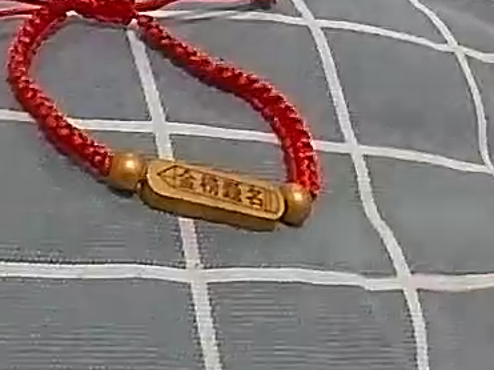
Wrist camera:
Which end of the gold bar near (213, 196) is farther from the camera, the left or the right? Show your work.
Ends: right (284, 211); left (141, 181)
Axis, left to right (right, down, forward): (0.91, 0.18, 0.38)
Result: Right
